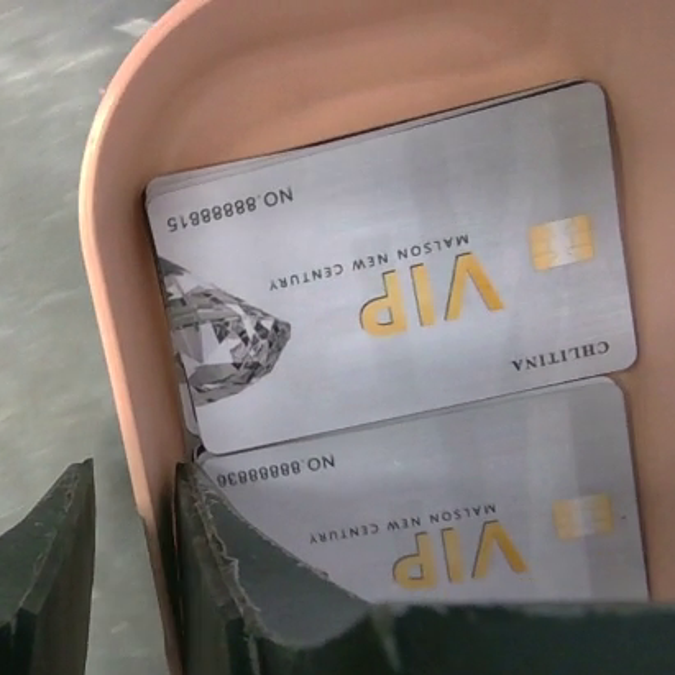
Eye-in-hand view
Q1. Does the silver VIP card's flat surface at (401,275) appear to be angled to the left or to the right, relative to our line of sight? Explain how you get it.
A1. Normal (right, down, forward): x=0.17, y=0.12, z=-0.98
Result: Right

